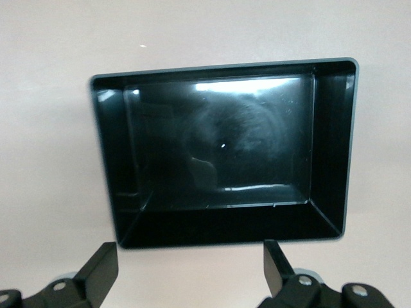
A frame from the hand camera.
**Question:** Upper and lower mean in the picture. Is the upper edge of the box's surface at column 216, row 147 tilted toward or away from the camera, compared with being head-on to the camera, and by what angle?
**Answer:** toward the camera by 12°

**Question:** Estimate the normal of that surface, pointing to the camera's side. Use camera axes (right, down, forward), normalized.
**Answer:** [-0.01, 0.23, -0.97]

